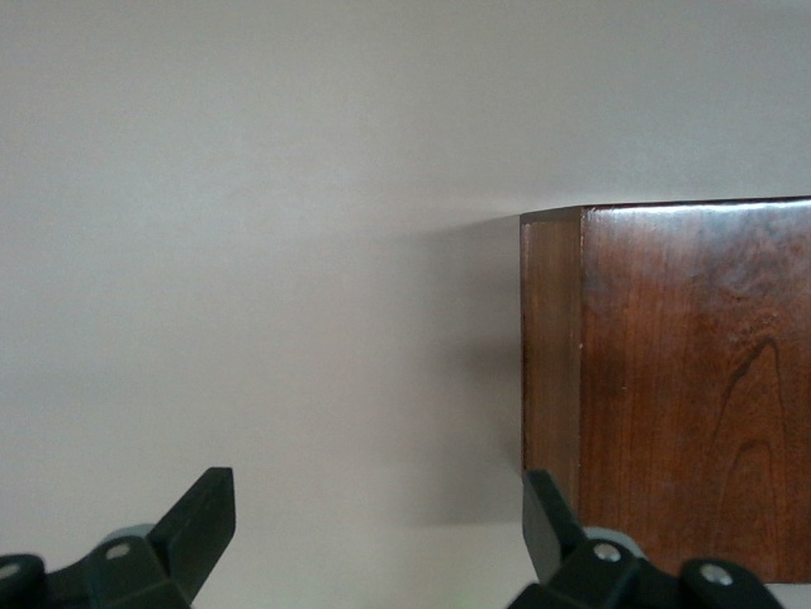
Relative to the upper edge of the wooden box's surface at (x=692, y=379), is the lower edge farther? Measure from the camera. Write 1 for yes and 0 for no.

1

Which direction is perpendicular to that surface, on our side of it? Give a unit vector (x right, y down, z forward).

x=0.00, y=0.14, z=-0.99

